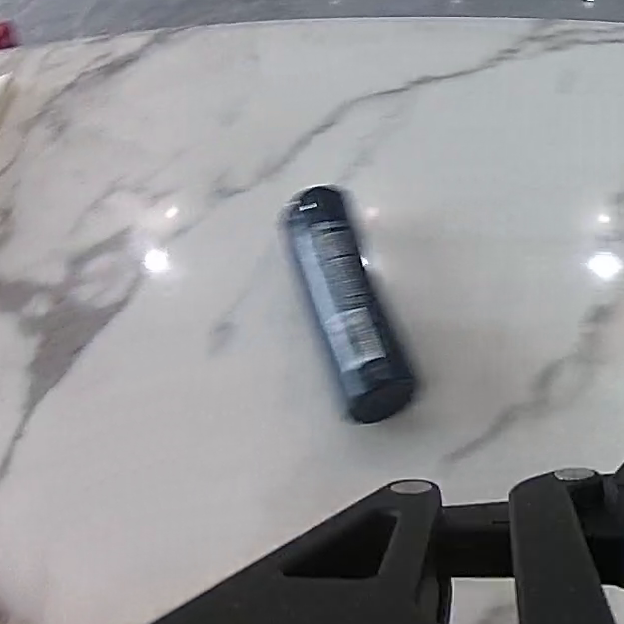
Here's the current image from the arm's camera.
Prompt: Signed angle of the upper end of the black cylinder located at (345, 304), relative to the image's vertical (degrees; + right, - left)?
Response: -20

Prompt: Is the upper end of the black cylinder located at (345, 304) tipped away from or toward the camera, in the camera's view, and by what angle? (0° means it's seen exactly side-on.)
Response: Away by 39 deg.

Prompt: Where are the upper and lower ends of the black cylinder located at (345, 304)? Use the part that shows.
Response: (306, 189) and (391, 416)

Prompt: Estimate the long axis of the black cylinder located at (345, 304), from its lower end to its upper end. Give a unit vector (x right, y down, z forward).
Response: [-0.27, -0.74, 0.62]

